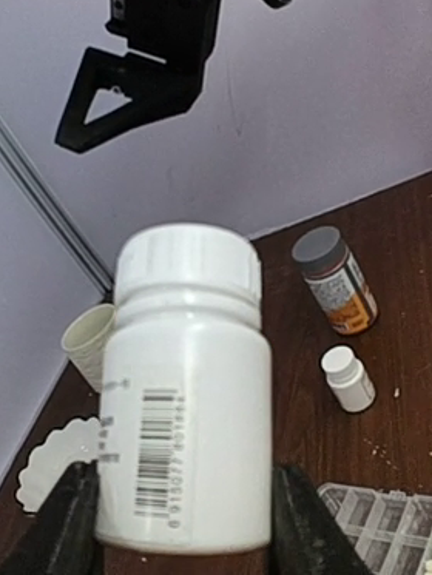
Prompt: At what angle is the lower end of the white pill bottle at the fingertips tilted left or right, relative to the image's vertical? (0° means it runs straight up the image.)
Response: 2 degrees left

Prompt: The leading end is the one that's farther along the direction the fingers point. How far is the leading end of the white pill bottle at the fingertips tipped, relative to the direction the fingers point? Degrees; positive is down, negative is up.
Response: -34

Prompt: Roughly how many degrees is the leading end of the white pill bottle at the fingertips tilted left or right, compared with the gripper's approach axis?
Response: 3 degrees right

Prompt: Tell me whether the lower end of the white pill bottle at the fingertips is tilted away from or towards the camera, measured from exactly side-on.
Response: Towards

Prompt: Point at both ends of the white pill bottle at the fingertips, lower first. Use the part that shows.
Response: (180,554) and (194,224)

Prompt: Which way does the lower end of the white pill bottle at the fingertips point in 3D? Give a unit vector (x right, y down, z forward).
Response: (-0.01, 0.91, -0.42)

